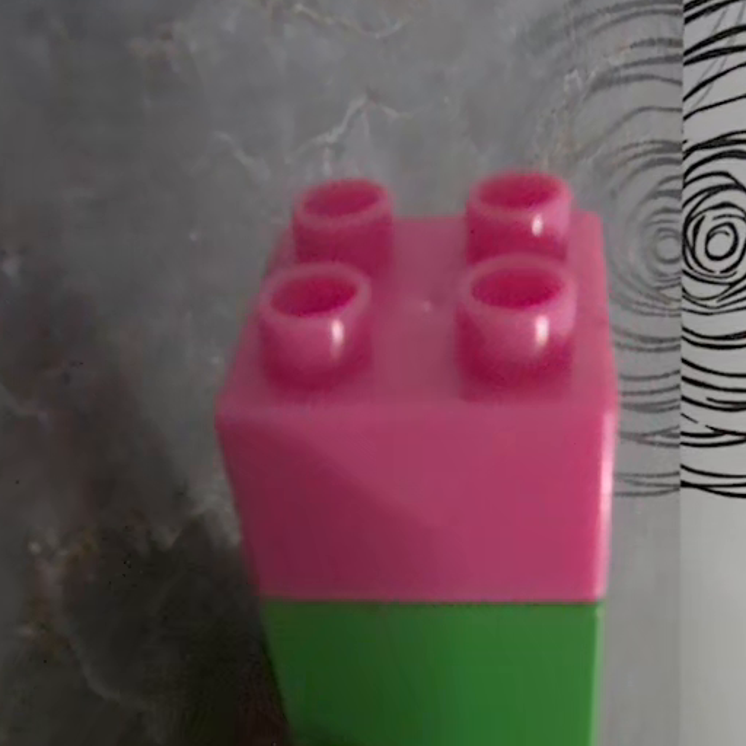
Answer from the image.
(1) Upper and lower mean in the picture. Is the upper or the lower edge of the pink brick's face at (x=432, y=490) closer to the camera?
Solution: upper
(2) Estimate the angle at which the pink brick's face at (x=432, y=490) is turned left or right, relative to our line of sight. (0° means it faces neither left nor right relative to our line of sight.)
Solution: left by 4°
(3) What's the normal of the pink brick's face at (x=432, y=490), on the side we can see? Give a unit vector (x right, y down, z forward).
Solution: x=-0.10, y=0.51, z=-0.85
